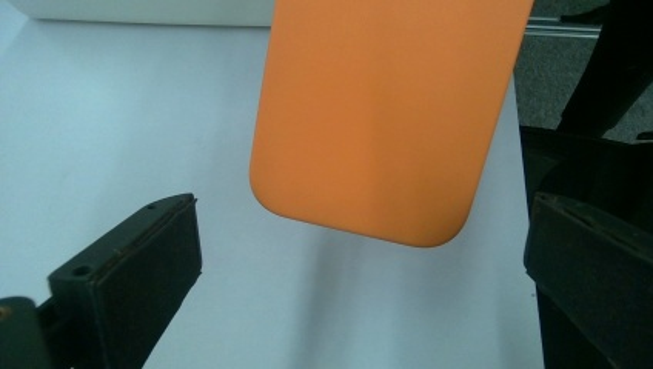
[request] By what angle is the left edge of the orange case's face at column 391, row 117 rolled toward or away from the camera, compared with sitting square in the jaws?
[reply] away from the camera by 8°
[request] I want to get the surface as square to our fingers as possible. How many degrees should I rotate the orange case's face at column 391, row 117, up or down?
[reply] turn it down by 7°
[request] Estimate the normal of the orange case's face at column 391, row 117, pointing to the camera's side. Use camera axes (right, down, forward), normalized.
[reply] (-0.13, 0.19, -0.97)
